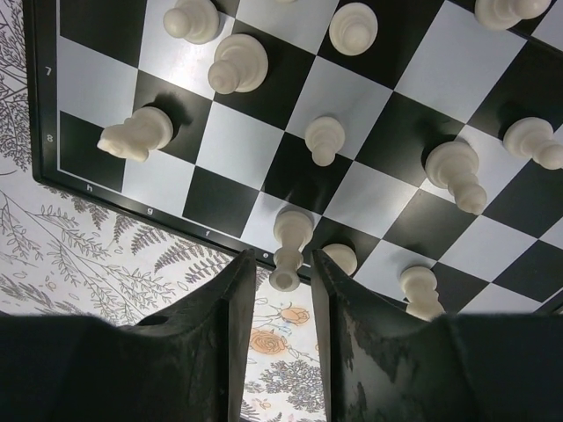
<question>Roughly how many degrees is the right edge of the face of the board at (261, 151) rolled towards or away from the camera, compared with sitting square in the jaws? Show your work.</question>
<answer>Normal (right, down, forward): x=-0.13, y=0.55, z=-0.82
Line between the fingertips: x=1.00, y=-0.01, z=-0.01
Result: towards by 7°</answer>
